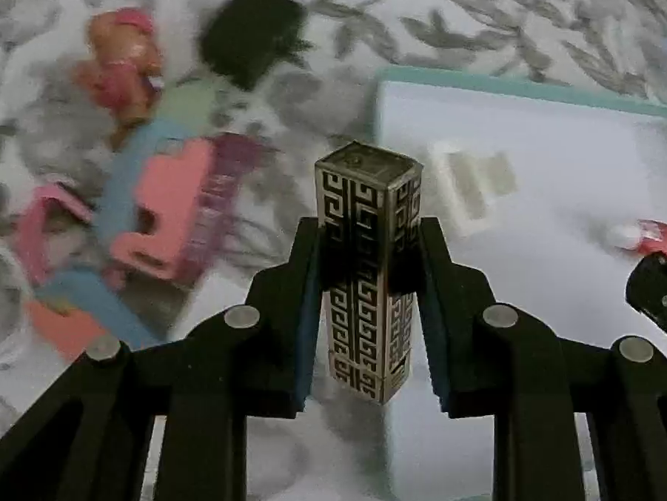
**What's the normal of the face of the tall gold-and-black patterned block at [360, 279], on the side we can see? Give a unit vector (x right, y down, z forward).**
[-0.53, 0.48, -0.70]

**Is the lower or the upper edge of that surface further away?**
the lower edge

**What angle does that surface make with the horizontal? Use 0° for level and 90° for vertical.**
61°

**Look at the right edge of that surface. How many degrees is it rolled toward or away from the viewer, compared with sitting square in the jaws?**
29° toward the viewer

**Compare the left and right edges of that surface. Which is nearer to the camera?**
the right edge

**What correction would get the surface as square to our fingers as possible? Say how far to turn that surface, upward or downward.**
turn it 2° upward

